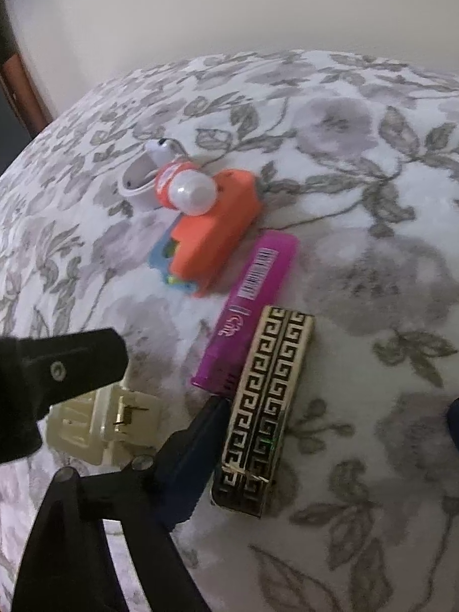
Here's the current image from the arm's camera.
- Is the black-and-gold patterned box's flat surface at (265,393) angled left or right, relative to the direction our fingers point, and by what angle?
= 7° right.
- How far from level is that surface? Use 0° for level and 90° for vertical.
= 8°.
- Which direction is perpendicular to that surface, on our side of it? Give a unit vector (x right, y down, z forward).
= x=-0.22, y=-0.39, z=-0.89
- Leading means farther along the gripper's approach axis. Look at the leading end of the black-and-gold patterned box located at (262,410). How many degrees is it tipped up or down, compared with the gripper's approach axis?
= 52° up.
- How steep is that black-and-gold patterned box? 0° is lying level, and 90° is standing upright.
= 1°.
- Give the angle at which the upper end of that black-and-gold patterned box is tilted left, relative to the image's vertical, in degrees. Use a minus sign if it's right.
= -16
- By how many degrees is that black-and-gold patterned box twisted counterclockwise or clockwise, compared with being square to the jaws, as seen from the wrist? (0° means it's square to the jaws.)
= 17° clockwise.
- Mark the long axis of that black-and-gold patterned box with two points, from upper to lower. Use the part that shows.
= (292,309) and (235,512)
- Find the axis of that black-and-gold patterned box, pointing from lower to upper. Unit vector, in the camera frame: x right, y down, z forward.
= x=0.35, y=-0.89, z=0.30
